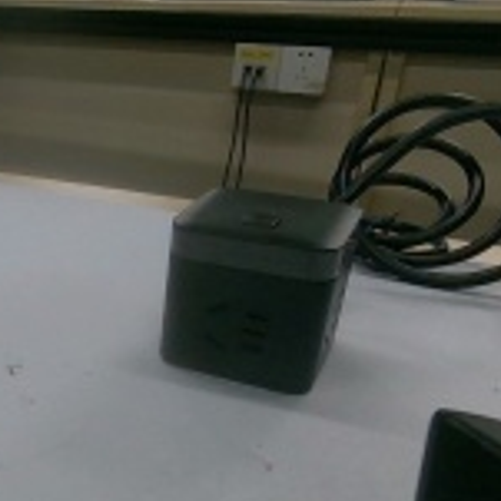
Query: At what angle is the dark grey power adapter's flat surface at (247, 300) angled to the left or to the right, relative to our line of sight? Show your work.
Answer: Normal (right, down, forward): x=-0.23, y=0.27, z=-0.93
Result: 14° to the left
